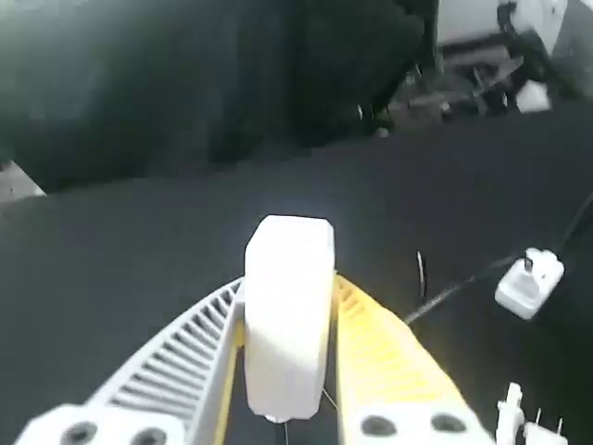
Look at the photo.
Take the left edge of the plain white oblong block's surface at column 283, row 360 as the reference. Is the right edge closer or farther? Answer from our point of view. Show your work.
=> Normal (right, down, forward): [-0.15, 0.40, -0.90]
Result: closer
